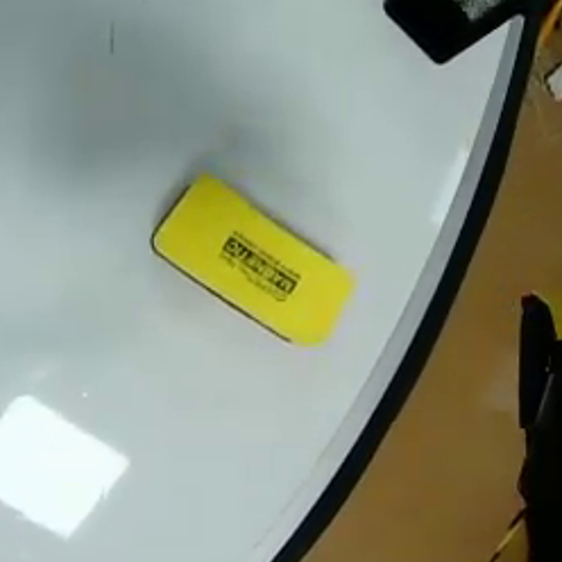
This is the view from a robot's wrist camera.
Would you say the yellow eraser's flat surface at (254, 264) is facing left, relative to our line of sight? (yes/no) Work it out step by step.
Normal (right, down, forward): x=0.37, y=-0.01, z=-0.93
Result: No

